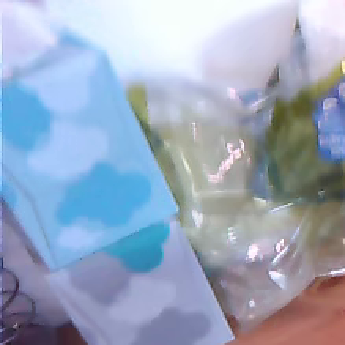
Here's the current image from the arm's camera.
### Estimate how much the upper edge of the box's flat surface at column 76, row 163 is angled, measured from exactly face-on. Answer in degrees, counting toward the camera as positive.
18

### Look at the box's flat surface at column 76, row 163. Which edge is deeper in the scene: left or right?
the right edge

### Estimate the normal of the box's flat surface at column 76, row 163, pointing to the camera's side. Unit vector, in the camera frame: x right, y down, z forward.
[0.35, 0.31, -0.88]

